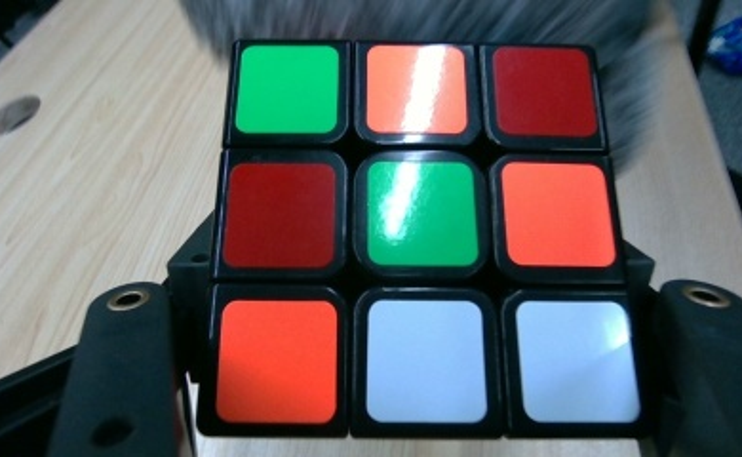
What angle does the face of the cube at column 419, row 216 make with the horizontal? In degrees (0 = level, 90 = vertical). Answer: 24°
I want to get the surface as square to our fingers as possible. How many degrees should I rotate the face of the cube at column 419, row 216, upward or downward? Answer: turn it downward by 29°
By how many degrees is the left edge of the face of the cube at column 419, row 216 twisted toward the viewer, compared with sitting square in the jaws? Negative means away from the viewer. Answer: 0
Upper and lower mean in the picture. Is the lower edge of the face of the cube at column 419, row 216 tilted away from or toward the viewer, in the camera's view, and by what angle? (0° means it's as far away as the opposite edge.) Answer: toward the viewer by 14°
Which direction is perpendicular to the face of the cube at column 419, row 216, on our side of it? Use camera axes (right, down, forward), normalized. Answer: x=0.02, y=-0.20, z=-0.98
